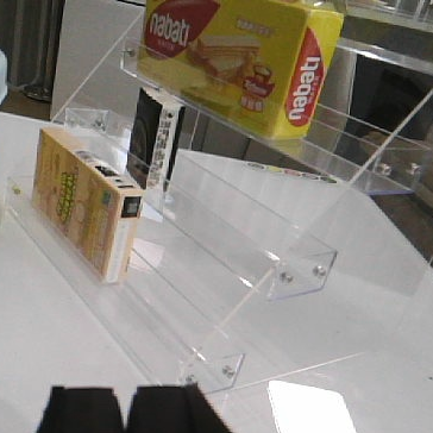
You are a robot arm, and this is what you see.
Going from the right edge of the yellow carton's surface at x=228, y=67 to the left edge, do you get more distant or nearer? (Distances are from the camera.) more distant
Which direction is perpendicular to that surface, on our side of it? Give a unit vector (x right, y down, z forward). x=-0.75, y=0.10, z=-0.65
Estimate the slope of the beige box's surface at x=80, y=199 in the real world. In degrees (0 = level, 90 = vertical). 90°
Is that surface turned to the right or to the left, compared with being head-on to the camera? left
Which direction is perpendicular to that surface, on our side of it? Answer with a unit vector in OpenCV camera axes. x=-0.74, y=0.05, z=-0.67
